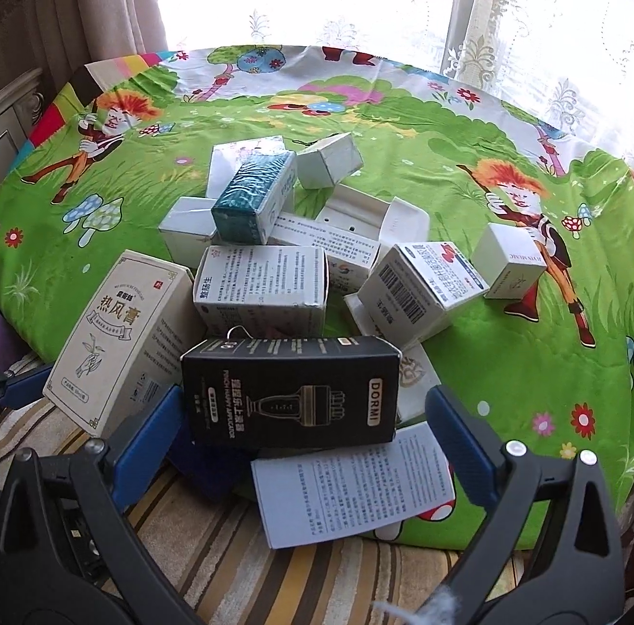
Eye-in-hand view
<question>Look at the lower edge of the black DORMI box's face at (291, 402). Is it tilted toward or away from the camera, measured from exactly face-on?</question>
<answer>Away.</answer>
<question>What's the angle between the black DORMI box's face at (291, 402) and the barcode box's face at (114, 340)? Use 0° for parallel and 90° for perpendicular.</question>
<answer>33°.</answer>
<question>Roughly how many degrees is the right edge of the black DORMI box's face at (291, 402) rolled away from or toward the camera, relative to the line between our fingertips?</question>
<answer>2° away.</answer>
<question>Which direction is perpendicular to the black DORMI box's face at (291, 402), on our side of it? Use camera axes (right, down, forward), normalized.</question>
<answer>[0.07, 0.08, -0.99]</answer>
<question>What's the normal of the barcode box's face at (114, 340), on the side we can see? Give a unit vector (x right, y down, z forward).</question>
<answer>[0.04, -0.48, -0.87]</answer>
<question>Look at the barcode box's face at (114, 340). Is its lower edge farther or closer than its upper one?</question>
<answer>Closer.</answer>
